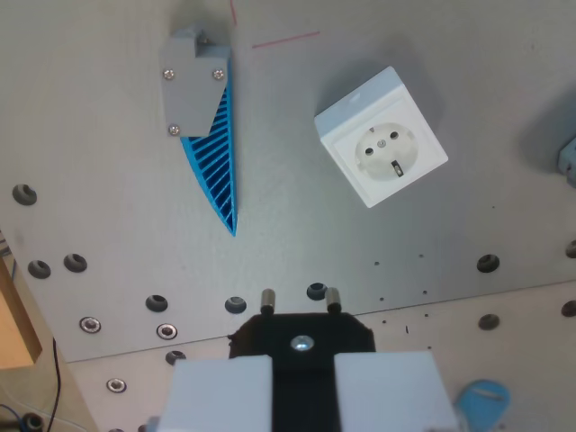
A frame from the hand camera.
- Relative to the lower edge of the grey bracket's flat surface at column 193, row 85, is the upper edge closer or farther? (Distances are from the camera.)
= Closer
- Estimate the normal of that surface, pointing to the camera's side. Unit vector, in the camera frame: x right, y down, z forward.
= [0.06, 0.44, -0.89]
